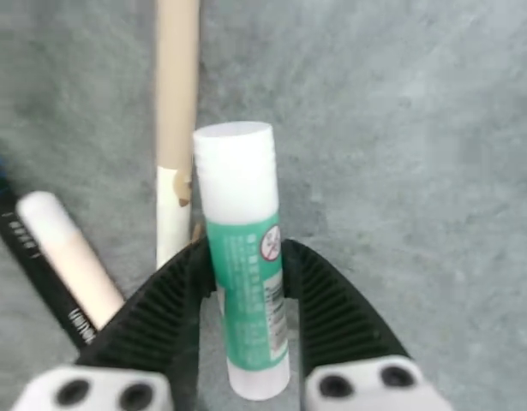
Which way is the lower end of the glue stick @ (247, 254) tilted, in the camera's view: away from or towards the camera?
away from the camera

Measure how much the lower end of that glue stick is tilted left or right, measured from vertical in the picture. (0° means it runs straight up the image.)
right by 6 degrees

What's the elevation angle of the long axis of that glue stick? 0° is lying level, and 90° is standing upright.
4 degrees

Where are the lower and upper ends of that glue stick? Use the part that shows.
(263, 399) and (232, 122)

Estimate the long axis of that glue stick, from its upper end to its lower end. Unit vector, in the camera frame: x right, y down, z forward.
[0.09, 0.94, 0.33]

